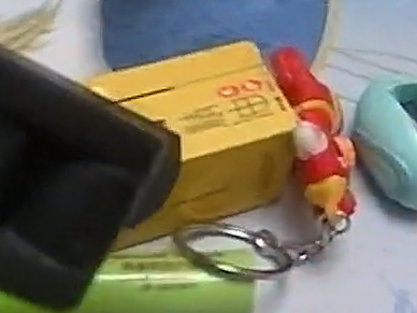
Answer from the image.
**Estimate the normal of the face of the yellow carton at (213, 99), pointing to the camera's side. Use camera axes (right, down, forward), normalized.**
[0.08, -0.59, -0.80]

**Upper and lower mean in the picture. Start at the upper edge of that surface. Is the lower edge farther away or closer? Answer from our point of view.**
closer

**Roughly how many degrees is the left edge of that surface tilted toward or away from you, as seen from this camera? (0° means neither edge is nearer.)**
6 degrees toward me

